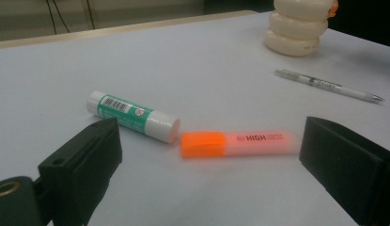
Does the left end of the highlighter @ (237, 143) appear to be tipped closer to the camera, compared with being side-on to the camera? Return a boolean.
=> True
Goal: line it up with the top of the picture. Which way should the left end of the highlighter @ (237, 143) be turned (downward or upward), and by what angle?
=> Turn it 2° up
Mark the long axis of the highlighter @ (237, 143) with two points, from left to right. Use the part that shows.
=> (181, 145) and (300, 141)
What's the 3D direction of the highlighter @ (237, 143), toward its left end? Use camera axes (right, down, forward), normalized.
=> x=-0.99, y=0.02, z=-0.13
